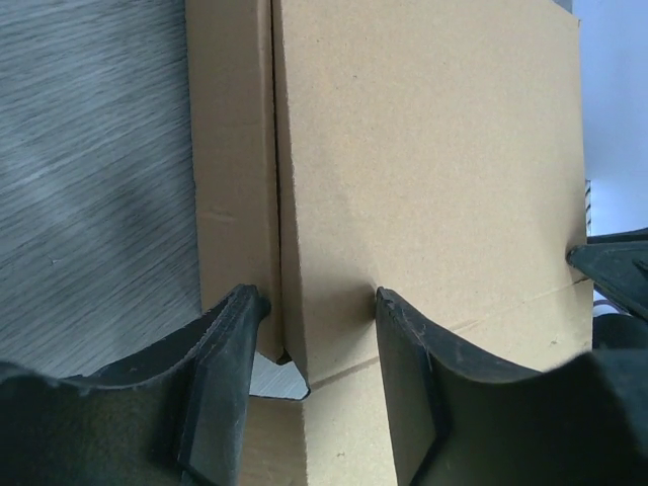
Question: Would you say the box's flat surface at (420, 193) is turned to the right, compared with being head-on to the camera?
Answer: Yes

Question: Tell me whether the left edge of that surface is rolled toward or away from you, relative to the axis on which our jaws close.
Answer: Toward

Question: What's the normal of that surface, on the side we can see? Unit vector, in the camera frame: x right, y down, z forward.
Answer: [0.62, 0.00, -0.78]

